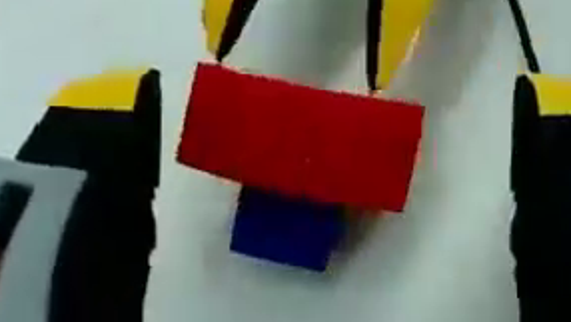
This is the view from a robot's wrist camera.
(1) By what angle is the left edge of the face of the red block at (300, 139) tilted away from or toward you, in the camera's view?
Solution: 2 degrees away from me
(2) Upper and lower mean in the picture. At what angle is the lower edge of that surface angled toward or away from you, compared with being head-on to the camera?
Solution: 7 degrees away from me
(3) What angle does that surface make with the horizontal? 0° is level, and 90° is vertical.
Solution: 30 degrees
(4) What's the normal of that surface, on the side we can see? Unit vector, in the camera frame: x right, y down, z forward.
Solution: x=-0.07, y=0.17, z=-0.98
